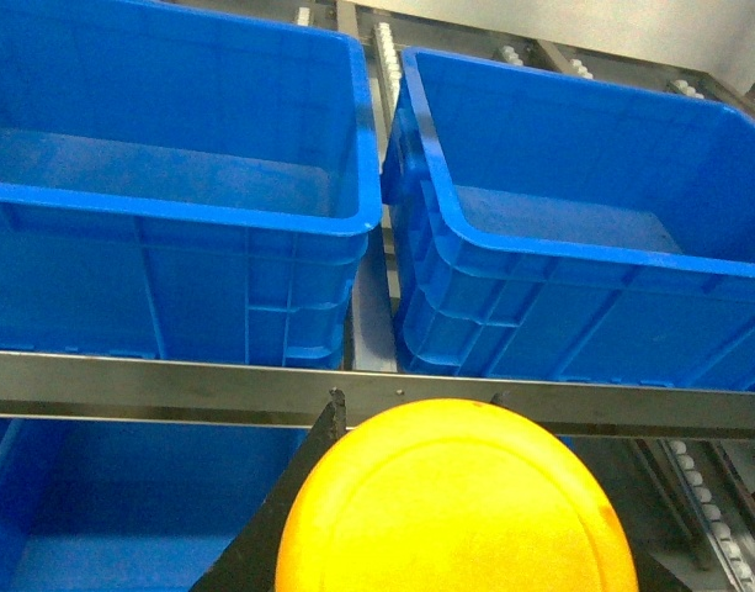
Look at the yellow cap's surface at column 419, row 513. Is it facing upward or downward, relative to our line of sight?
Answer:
upward
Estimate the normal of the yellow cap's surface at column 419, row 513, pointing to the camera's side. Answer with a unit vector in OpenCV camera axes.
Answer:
[-0.04, -0.55, -0.83]
